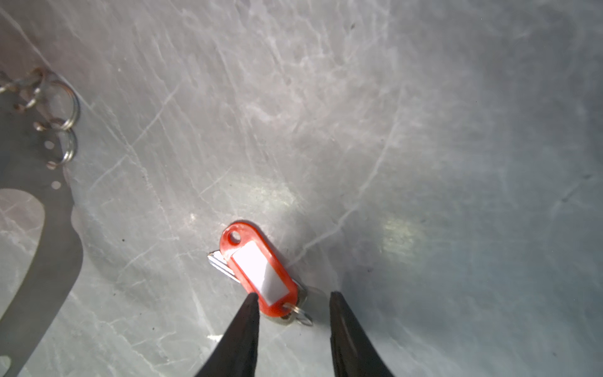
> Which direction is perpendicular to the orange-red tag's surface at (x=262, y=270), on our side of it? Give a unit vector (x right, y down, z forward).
(-0.11, 0.17, -0.98)
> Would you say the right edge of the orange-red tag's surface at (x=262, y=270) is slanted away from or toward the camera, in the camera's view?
Toward.
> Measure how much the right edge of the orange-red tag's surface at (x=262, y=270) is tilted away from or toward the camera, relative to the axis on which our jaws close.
9° toward.
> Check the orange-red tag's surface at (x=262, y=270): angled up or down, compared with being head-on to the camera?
Down.
